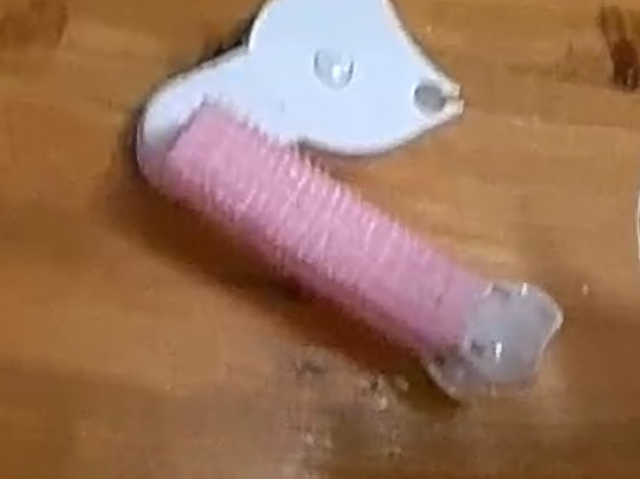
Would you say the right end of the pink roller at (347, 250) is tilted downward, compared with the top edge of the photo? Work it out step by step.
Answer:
Ends: right (533, 372); left (165, 119)
Result: yes
